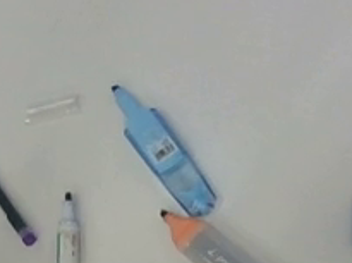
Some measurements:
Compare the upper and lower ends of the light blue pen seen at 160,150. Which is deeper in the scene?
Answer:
upper
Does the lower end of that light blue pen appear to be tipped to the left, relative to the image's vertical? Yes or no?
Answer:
no
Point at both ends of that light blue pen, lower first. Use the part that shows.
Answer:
207,213 and 113,85
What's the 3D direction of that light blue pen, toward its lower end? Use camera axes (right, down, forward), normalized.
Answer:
[0.55, 0.71, -0.45]
